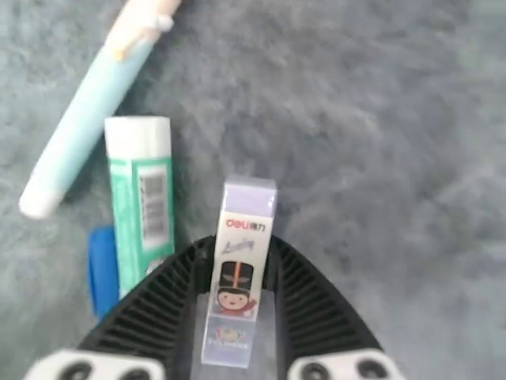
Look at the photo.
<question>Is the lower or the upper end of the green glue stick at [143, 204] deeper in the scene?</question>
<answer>Lower</answer>
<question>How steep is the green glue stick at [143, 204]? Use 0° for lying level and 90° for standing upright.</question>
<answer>1 deg</answer>
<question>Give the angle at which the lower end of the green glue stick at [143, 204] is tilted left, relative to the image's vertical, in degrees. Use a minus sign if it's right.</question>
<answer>0</answer>
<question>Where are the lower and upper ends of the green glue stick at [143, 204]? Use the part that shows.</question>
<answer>[143, 294] and [143, 116]</answer>
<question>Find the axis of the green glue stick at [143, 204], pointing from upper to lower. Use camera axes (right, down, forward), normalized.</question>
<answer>(-0.07, 0.97, 0.24)</answer>
